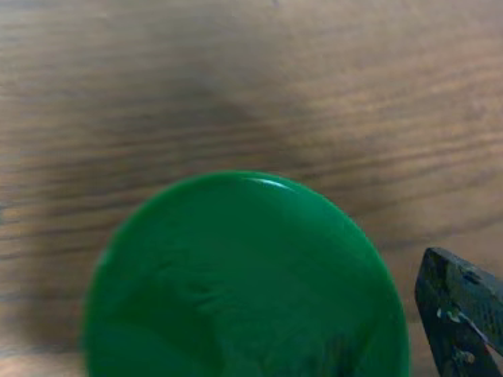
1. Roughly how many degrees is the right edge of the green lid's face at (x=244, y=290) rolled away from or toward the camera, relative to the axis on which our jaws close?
5° away from the camera.
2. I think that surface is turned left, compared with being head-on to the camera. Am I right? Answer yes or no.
No.
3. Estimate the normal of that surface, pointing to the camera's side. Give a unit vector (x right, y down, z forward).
[0.21, -0.23, -0.95]
